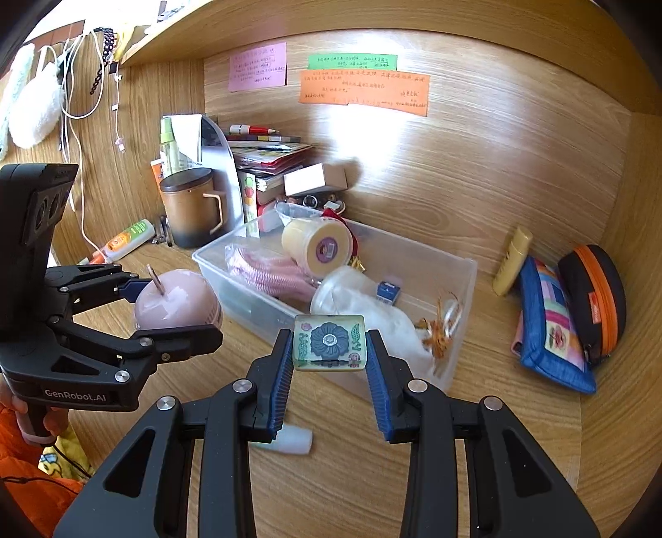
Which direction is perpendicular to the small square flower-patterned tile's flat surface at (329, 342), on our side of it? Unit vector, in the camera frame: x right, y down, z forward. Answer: [-0.08, -0.60, -0.79]
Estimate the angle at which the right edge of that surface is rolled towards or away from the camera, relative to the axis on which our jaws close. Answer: 6 degrees towards
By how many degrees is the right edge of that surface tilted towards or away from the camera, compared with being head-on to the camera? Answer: 6 degrees towards
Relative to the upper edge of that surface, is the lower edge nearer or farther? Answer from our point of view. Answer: nearer
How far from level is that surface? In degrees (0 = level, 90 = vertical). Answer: 18 degrees
